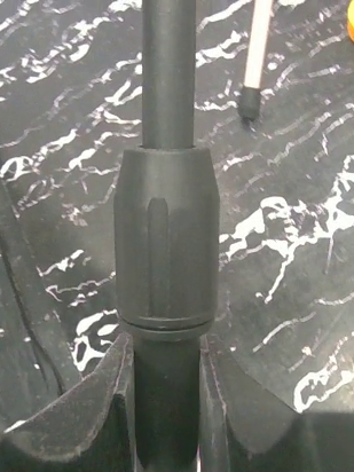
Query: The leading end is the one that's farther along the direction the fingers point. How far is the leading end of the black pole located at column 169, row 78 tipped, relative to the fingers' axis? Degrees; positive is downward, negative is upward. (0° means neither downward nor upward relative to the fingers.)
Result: -51
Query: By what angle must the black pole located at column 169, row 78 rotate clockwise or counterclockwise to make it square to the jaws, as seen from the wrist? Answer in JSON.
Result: {"turn": "CCW", "degrees": 1}
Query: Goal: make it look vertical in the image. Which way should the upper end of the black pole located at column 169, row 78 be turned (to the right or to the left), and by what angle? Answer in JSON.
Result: {"turn": "none", "degrees": 0}
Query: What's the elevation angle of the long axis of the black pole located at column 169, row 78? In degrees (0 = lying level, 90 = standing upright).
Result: 32 degrees
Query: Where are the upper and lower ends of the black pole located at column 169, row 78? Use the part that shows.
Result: column 170, row 0 and column 169, row 148
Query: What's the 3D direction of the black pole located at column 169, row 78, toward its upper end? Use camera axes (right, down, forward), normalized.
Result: (0.01, -0.99, -0.11)
